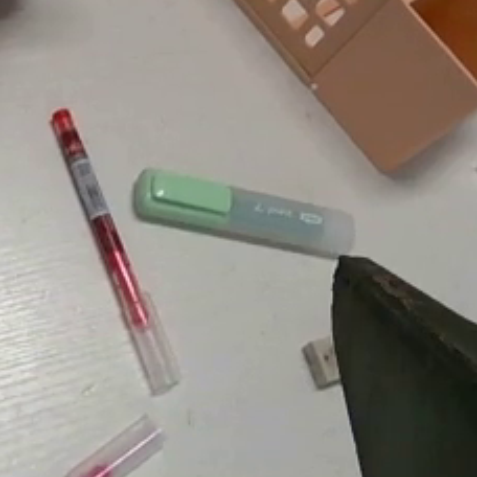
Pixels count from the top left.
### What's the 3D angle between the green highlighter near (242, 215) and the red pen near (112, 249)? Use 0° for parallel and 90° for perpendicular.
63°.

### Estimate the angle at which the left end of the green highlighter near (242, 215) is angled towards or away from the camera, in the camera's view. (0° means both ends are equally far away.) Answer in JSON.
{"direction": "towards", "degrees": 25}

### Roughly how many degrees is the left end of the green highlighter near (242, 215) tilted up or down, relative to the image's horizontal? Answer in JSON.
{"direction": "up", "degrees": 12}

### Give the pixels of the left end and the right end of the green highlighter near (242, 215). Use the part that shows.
(133, 192) and (354, 238)

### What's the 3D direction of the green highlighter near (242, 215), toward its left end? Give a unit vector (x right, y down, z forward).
x=-0.89, y=-0.18, z=-0.42

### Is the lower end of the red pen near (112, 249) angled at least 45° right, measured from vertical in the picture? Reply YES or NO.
NO

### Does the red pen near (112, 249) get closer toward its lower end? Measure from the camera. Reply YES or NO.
YES

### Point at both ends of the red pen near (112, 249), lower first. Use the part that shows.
(168, 389) and (57, 111)

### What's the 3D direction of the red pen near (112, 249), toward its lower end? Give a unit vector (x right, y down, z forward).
x=0.40, y=0.91, z=-0.15

